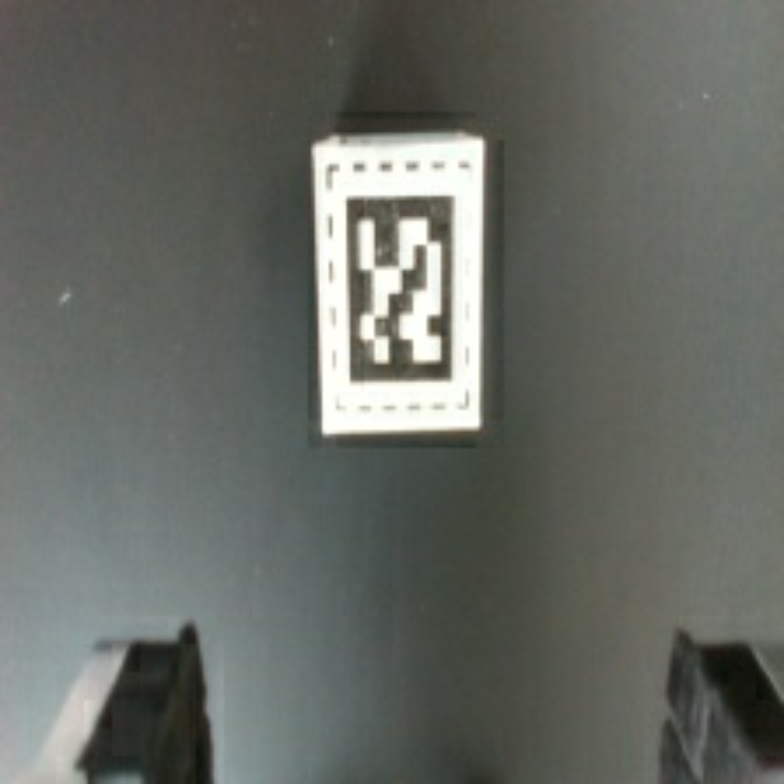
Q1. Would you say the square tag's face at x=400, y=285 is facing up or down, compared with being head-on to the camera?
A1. Down

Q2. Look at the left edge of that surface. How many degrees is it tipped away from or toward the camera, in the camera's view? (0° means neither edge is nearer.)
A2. 0°

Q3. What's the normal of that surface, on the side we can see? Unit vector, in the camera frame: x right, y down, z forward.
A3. x=-0.02, y=0.27, z=-0.96

